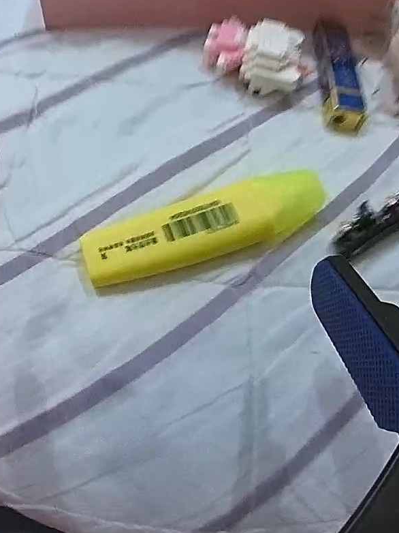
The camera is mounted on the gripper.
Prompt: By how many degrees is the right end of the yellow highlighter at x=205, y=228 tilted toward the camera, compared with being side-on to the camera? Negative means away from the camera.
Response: -16

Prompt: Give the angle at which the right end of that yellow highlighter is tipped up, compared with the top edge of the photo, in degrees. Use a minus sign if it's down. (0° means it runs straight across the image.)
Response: 17

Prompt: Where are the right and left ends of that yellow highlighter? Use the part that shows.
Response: x=323, y=187 and x=84, y=262

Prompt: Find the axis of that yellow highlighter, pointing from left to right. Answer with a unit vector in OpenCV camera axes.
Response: [0.93, -0.30, 0.22]

